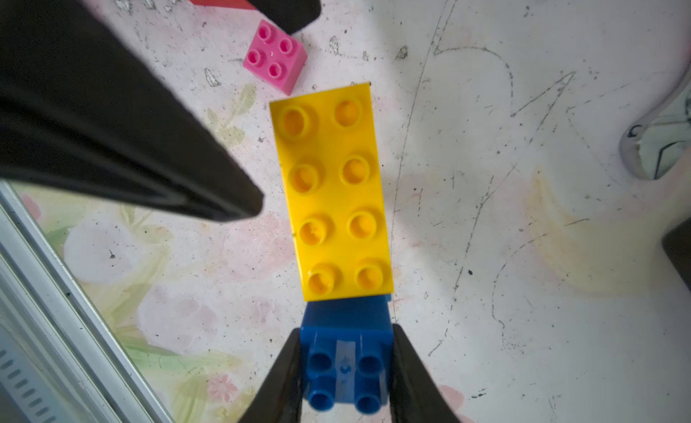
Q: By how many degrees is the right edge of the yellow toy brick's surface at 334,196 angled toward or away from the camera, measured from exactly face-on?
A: 5 deg toward the camera.
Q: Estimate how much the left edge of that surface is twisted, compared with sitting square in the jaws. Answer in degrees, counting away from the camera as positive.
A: 2
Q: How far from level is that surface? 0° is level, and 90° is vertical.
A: 0 deg.
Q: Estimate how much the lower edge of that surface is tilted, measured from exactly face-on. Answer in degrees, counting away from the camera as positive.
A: 8
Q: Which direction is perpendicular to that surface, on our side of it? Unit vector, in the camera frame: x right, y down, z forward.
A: x=-0.04, y=0.19, z=-0.98
